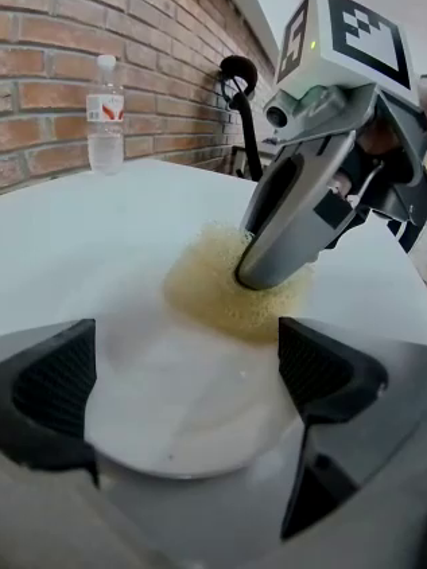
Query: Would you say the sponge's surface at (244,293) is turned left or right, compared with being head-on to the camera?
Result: right
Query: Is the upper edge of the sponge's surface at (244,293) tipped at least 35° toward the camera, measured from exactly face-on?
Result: no
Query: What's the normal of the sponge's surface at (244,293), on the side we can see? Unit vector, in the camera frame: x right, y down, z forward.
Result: (0.13, 0.19, -0.97)
